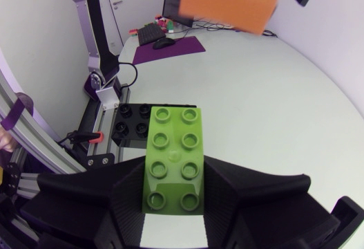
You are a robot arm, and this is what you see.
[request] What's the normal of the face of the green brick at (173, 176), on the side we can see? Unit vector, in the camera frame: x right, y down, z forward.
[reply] [-0.02, -0.38, -0.92]
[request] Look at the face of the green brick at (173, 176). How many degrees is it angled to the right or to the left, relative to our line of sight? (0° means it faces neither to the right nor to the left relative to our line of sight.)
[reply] To the left by 4 degrees
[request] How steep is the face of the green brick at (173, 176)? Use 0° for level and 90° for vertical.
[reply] 18 degrees
